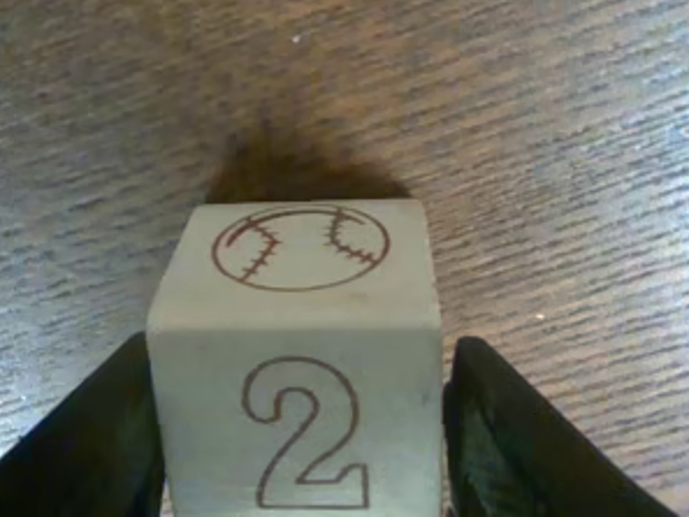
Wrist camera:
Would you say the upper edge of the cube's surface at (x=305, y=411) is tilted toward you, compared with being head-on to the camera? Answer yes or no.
yes
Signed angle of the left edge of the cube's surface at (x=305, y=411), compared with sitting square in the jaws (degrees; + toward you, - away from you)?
-1
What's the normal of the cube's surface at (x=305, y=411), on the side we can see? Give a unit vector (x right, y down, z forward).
[0.02, 0.42, -0.91]
